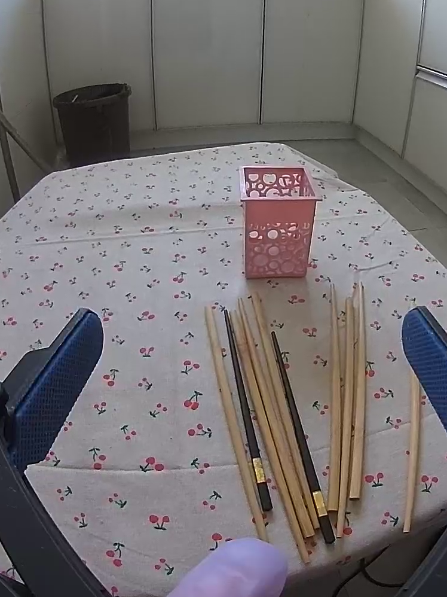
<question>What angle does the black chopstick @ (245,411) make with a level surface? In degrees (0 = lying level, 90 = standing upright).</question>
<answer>1 degree</answer>
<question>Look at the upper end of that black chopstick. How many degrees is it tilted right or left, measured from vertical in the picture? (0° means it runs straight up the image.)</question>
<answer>left by 12 degrees</answer>
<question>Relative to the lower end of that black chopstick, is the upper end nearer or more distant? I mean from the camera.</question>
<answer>more distant</answer>
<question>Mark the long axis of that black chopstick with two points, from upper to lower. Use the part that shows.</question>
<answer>(225,308) and (268,511)</answer>
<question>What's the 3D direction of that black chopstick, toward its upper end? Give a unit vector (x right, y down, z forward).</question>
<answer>[-0.12, -0.68, 0.72]</answer>
